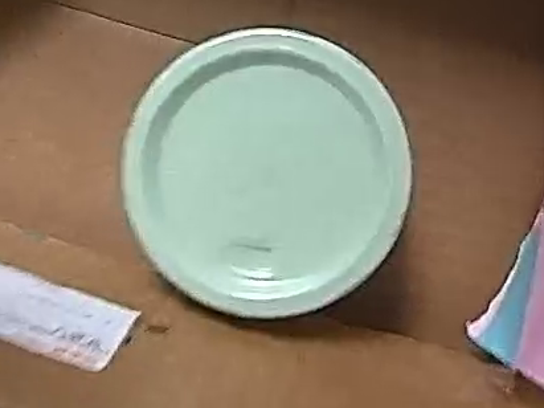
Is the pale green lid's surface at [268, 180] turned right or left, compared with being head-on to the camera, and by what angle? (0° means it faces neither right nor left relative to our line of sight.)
left by 17°
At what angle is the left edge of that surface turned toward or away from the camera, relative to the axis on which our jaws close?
away by 18°
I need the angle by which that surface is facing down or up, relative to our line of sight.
down by 4°
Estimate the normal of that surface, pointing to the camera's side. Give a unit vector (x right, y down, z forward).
[-0.29, 0.09, -0.95]
